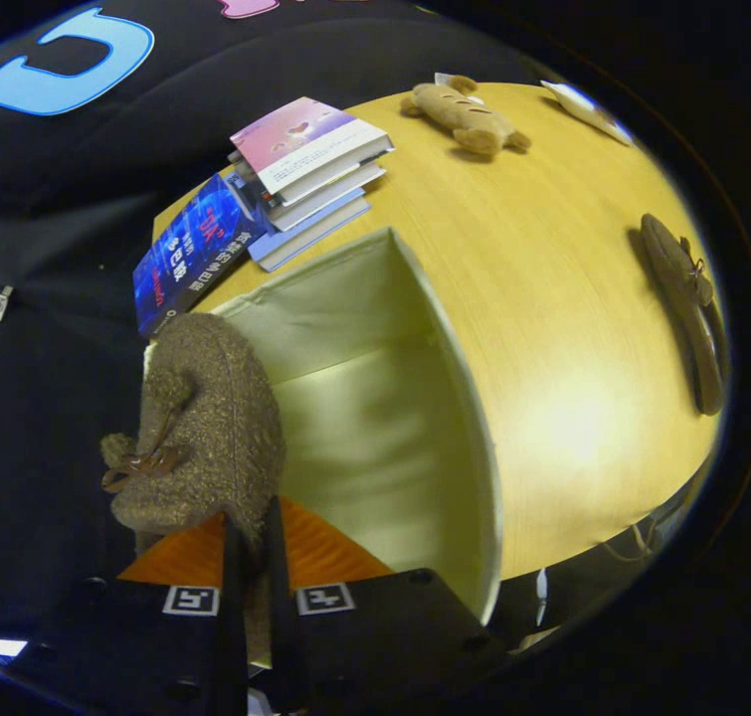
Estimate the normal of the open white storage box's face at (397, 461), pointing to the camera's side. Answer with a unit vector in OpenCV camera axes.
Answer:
x=-0.28, y=-0.21, z=-0.94
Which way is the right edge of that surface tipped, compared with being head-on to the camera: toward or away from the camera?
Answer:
Toward.
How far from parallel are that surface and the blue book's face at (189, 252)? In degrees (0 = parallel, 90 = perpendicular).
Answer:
9°.
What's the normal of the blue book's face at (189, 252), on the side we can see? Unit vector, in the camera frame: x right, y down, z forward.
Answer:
x=-0.41, y=-0.10, z=-0.91
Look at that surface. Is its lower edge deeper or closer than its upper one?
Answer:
Closer.
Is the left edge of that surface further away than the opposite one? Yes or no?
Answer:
Yes.
